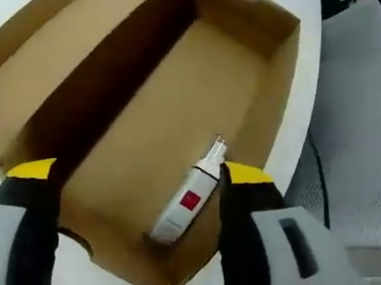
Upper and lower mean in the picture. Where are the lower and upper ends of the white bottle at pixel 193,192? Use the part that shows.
156,241 and 225,139
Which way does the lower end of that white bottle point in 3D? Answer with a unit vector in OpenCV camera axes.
[-0.50, 0.80, -0.32]
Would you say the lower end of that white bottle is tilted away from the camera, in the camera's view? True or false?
false
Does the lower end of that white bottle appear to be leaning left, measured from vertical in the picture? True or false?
true
